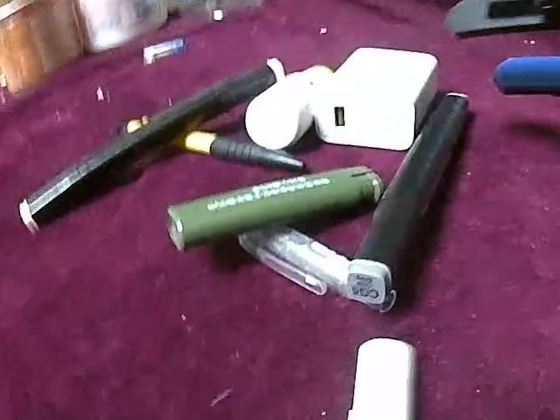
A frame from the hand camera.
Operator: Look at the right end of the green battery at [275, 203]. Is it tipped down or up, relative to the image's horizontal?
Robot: Up.
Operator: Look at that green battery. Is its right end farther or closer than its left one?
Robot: Farther.
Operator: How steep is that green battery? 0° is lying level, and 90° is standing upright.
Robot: 10 deg.
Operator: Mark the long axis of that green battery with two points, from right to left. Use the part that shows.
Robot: [383, 182] and [168, 231]
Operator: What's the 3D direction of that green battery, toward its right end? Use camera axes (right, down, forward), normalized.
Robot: x=0.94, y=-0.20, z=0.29
